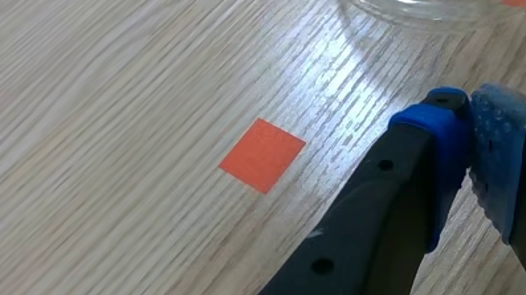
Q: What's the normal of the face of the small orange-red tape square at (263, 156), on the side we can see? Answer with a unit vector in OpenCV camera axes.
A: [-0.35, -0.40, -0.84]
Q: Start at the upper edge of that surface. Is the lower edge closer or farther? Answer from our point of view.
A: closer
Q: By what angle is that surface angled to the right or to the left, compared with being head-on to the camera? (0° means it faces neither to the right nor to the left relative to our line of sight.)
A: to the left by 23 degrees
